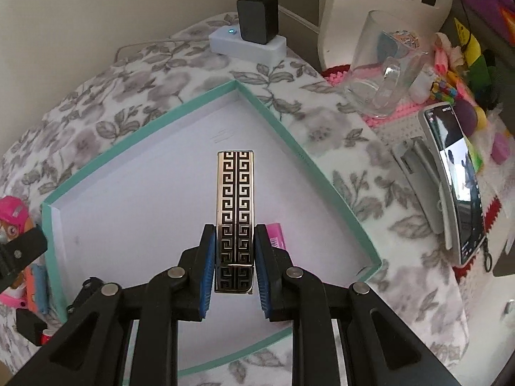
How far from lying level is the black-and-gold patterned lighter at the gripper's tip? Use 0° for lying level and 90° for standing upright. 8°
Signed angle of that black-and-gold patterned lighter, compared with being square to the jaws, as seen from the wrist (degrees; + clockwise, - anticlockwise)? 1
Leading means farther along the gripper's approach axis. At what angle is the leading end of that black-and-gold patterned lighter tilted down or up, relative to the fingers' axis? Up by 57°
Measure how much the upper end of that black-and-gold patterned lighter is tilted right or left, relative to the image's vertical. Right by 1°
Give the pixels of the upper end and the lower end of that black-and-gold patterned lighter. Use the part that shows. (236, 150) and (233, 293)
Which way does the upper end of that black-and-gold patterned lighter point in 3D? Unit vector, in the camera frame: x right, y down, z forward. [-0.01, -0.97, 0.23]
